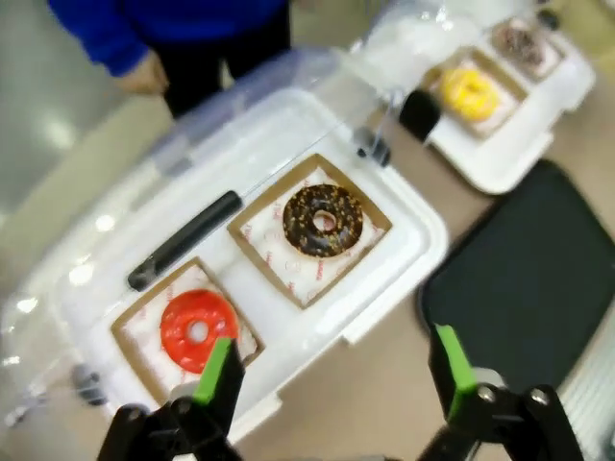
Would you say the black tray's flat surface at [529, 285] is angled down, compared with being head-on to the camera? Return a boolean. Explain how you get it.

Normal (right, down, forward): (0.01, -0.26, -0.97)
Result: False

